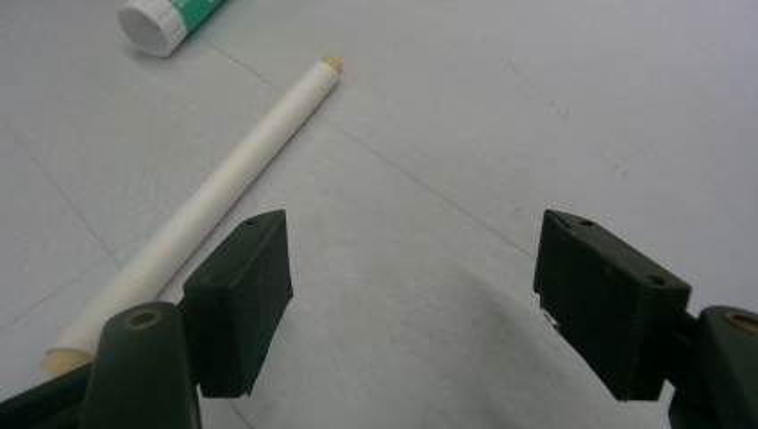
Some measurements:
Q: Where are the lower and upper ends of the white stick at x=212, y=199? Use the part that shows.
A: x=50, y=374 and x=341, y=62
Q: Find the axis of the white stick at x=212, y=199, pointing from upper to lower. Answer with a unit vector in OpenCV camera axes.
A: x=-0.45, y=0.73, z=-0.51
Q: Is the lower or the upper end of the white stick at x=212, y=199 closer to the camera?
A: lower
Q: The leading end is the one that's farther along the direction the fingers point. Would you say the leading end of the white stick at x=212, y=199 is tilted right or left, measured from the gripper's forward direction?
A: right
